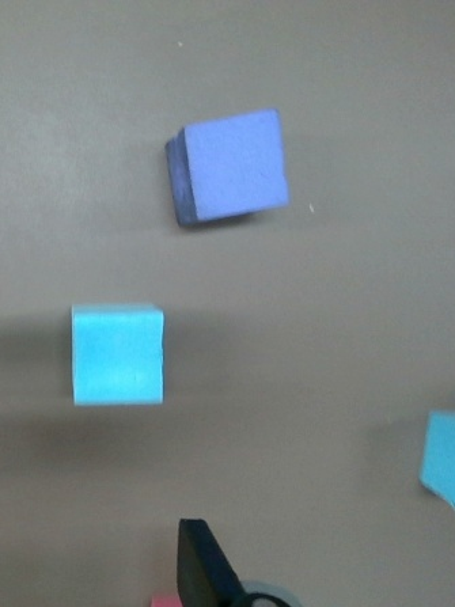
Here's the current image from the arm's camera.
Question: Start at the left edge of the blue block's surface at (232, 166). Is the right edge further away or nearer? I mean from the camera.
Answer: Further away

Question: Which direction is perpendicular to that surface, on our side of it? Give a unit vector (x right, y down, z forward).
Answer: x=0.22, y=0.15, z=-0.96

